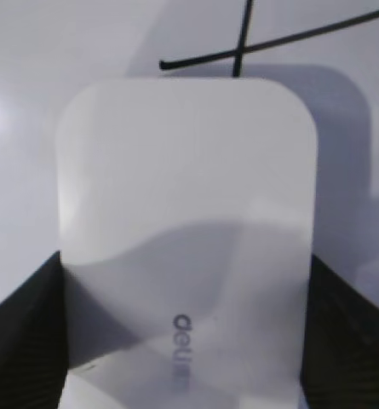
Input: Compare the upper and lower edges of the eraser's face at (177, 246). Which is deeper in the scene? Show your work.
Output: Normal (right, down, forward): x=-0.03, y=0.17, z=-0.99
Result: the lower edge
